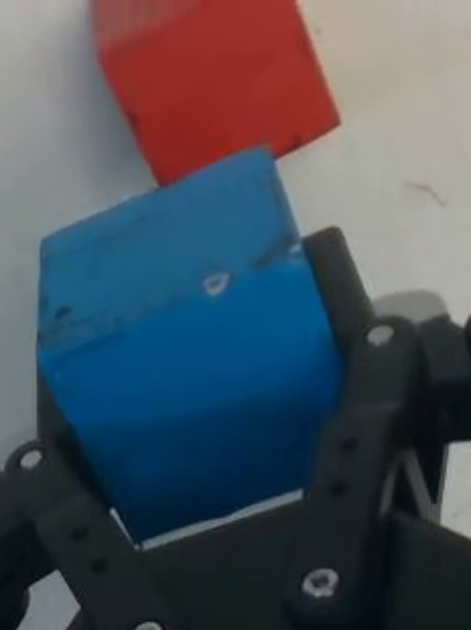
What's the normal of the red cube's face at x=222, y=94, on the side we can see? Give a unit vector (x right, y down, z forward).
x=0.08, y=0.48, z=-0.87

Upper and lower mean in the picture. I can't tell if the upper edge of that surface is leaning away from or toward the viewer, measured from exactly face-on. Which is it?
Toward.

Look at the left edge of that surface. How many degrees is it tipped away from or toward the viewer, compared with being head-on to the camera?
5 degrees toward.

